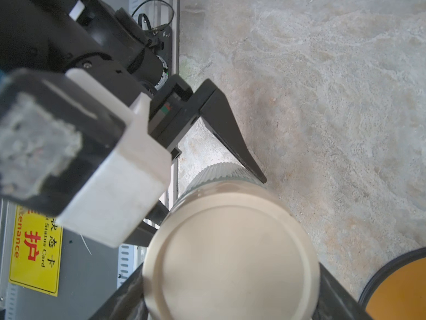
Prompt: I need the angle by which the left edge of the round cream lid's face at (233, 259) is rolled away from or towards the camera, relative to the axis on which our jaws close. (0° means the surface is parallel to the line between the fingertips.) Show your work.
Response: Normal (right, down, forward): [-0.10, 0.13, -0.99]
Line between the fingertips: [1.00, 0.01, -0.10]
Result: 0°

